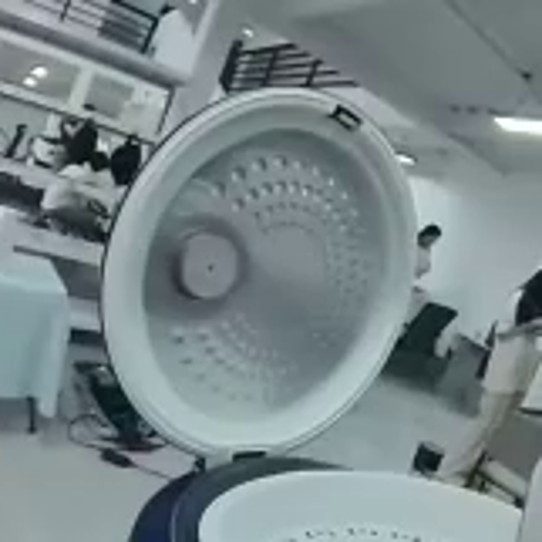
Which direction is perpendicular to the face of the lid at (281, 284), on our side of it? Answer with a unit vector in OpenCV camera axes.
(0.58, 0.23, -0.78)
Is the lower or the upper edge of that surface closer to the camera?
the upper edge
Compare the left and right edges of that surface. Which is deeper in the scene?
the right edge
